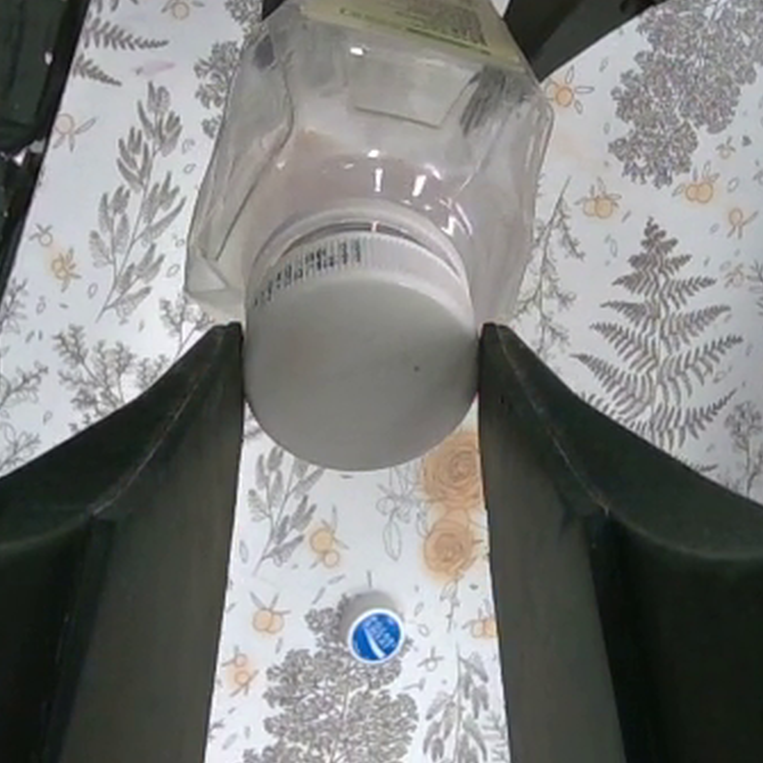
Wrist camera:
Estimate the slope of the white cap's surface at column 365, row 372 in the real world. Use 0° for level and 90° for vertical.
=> 21°
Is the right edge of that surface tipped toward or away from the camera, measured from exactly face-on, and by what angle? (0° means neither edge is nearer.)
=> Away by 4°
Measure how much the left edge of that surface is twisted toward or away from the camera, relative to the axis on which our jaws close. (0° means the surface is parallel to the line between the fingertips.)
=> Toward by 4°
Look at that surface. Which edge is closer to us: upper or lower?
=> Upper
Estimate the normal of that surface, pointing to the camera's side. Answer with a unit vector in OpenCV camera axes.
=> [0.08, 0.54, -0.84]
